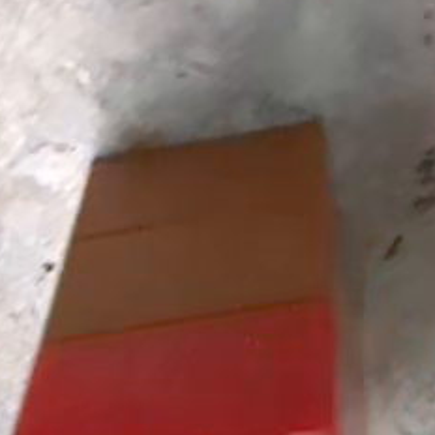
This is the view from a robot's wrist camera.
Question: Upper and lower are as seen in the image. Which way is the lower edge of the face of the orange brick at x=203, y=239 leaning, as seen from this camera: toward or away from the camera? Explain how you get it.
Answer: Normal (right, down, forward): (-0.16, -0.85, -0.51)
Result: toward the camera

